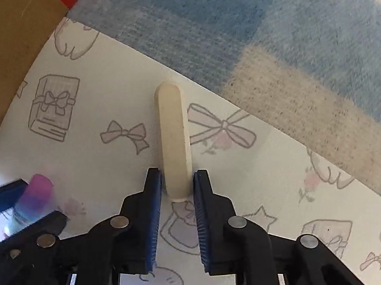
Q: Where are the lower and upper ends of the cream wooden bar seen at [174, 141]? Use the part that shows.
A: [180, 202] and [168, 81]
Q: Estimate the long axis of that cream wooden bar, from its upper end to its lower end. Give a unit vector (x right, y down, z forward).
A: [0.10, 0.99, -0.06]
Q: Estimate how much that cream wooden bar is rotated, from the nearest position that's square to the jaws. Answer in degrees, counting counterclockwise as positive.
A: 6
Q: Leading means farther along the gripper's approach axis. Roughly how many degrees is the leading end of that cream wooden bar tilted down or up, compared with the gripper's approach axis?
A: 65 degrees up
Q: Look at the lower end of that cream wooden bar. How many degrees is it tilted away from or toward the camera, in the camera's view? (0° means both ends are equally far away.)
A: 4 degrees toward
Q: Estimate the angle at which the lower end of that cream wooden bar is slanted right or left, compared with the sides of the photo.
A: 5 degrees right
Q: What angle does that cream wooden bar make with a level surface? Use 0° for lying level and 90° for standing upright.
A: 1 degree
